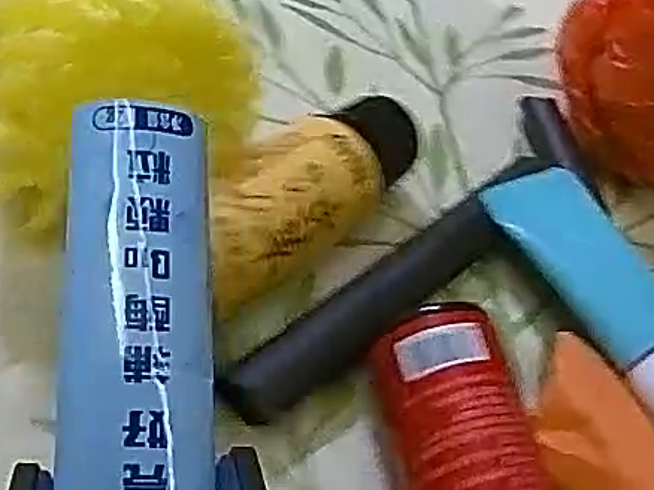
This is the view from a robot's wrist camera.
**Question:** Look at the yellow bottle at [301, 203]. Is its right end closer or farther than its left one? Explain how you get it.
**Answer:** Ends: right [401, 109]; left [200, 296]
Axis, left to right (right, down, forward): (0.53, -0.53, 0.66)
Result: Farther.

